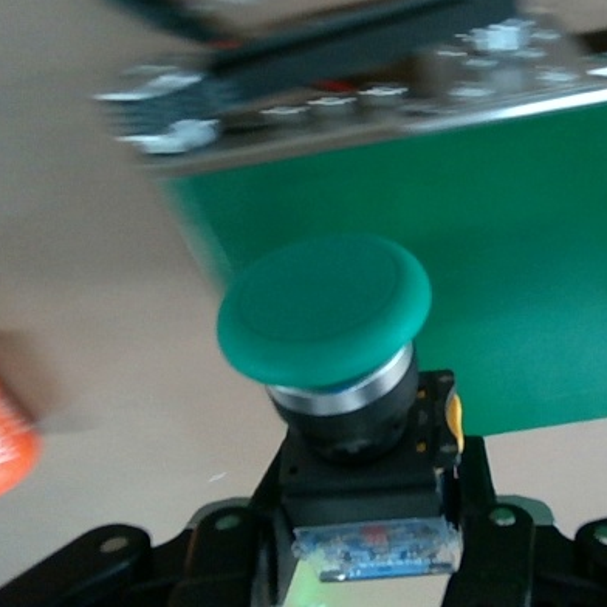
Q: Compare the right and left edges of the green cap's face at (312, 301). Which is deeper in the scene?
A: The left edge.
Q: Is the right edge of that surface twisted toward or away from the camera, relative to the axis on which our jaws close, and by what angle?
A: Toward the camera by 5°.
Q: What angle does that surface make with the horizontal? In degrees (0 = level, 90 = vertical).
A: 86°.
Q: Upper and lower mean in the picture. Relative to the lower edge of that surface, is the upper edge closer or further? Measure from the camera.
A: Further.
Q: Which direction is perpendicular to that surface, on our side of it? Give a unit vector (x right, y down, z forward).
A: (-0.23, -0.68, -0.70)
